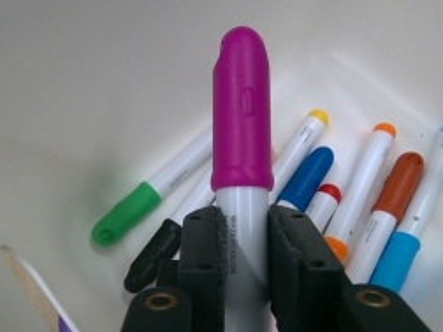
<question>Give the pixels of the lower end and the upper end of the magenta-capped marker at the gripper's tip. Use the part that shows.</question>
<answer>(x=241, y=190) and (x=244, y=27)</answer>
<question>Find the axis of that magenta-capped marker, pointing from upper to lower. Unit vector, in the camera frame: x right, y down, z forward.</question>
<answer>x=-0.02, y=0.97, z=-0.24</answer>
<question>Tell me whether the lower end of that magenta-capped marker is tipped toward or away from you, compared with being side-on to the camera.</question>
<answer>Toward me</answer>
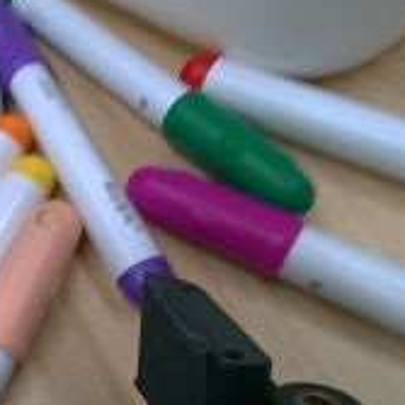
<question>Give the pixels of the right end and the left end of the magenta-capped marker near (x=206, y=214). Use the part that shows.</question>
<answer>(x=289, y=252) and (x=129, y=178)</answer>
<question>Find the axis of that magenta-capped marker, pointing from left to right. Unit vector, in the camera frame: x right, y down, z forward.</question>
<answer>x=0.89, y=0.44, z=-0.13</answer>
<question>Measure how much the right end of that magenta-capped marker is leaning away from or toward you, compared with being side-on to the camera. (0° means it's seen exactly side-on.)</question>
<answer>Toward me by 6 degrees</answer>
